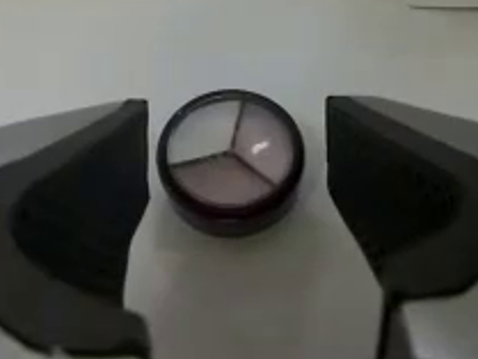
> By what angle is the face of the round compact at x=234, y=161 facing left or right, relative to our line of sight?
left by 1°
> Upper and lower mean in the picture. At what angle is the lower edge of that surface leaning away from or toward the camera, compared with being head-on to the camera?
toward by 26°
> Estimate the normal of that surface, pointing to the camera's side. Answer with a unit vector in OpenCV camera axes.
(-0.01, -0.40, -0.92)
